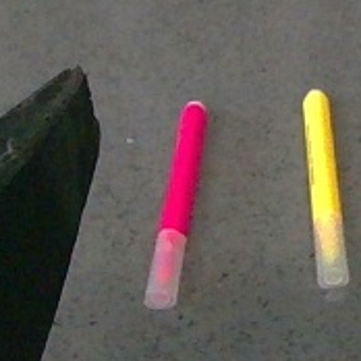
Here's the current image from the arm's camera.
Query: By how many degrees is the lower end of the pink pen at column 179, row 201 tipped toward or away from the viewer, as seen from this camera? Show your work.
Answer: Ends: lower column 159, row 309; upper column 198, row 102
Axis, upper to lower (right, down, forward): (-0.13, 0.77, -0.62)
Result: 37 degrees toward
